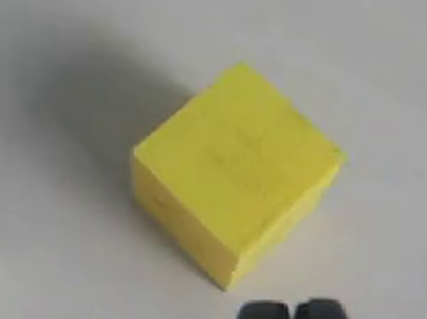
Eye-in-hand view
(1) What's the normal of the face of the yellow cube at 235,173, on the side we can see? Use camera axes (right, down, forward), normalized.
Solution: (0.06, -0.36, -0.93)
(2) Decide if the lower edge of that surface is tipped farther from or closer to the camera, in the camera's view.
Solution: Closer.
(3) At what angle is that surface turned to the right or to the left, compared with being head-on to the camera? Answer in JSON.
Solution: {"direction": "right", "degrees": 5}
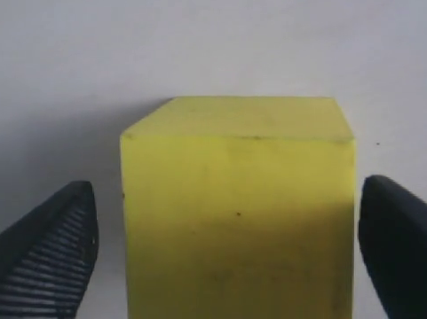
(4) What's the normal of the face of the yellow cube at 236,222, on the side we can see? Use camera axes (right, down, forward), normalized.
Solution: (-0.19, 0.28, -0.94)
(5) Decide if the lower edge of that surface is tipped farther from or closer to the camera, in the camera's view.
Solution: Farther.
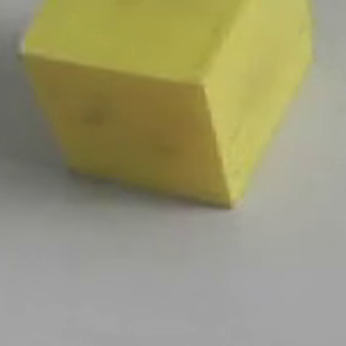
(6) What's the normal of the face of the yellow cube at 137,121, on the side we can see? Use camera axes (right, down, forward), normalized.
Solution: (-0.40, 0.79, -0.47)
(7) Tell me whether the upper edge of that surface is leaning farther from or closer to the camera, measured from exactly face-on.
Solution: Closer.
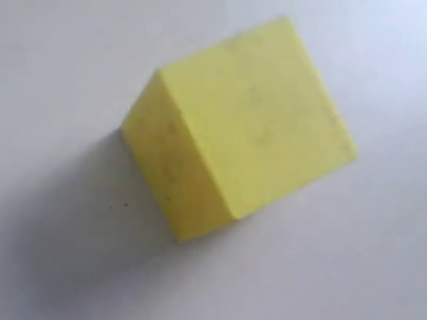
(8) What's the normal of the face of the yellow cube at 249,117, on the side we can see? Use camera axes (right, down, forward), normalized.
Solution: (0.43, -0.19, -0.88)
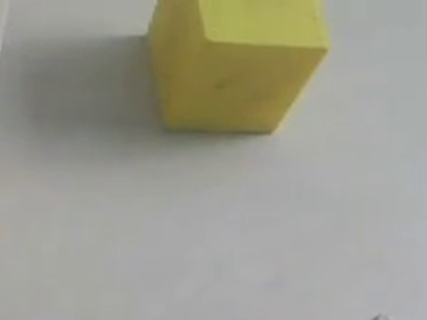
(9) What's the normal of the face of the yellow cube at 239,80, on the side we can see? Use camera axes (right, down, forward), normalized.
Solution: (0.18, 0.81, -0.56)
